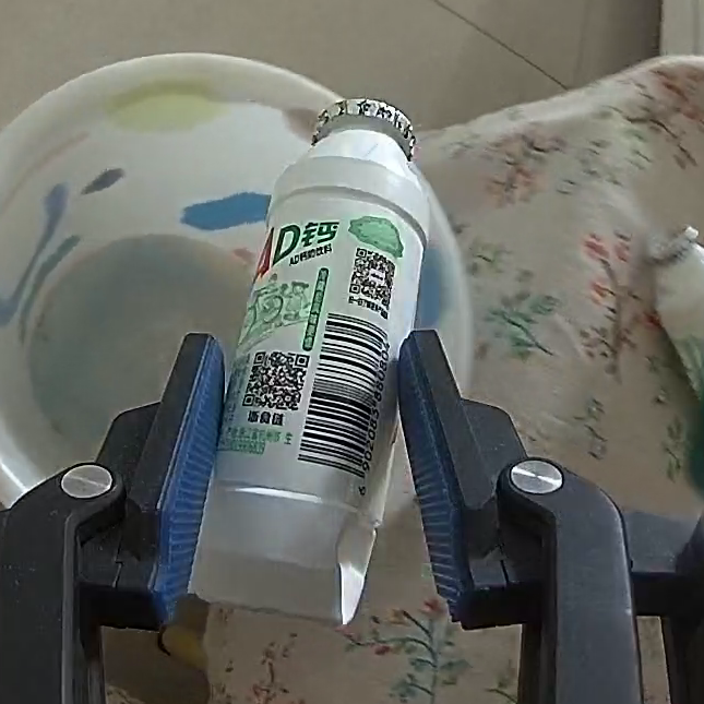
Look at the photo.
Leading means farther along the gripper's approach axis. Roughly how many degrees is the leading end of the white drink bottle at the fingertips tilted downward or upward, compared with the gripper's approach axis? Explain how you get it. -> Ends: upper (375, 99); lower (265, 617)
Axis, lower to upper (right, down, forward): (0.17, -0.92, 0.34)
Fingers: (-0.06, -0.50, 0.86)
Result: up by 41 deg
